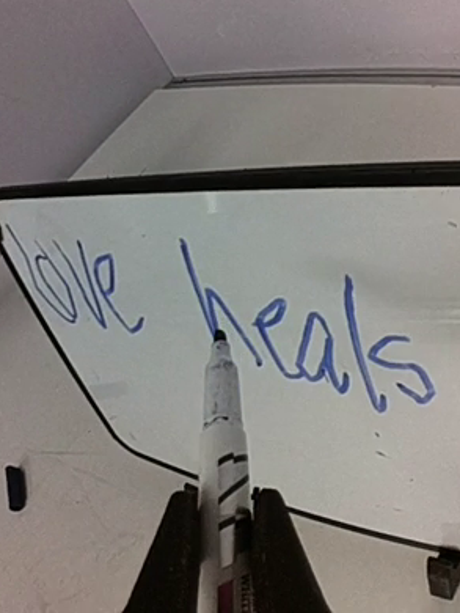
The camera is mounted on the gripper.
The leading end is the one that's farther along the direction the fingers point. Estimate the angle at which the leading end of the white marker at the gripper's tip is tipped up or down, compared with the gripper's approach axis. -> 0 degrees
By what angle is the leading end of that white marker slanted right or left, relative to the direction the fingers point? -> Left by 1 degree
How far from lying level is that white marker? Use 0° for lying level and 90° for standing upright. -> 14 degrees
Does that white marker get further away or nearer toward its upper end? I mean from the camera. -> Further away
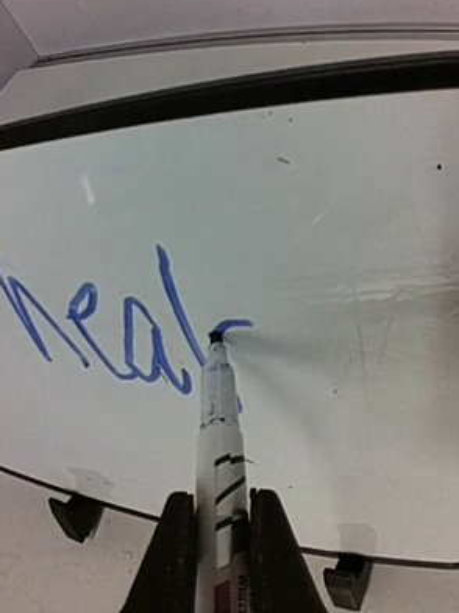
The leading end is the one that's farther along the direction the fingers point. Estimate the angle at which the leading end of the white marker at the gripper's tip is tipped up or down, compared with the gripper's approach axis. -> Down by 6 degrees
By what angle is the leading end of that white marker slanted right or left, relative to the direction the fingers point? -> Left by 1 degree
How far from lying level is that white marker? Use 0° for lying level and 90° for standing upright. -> 27 degrees
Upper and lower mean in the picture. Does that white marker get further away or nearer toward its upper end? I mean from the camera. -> Further away
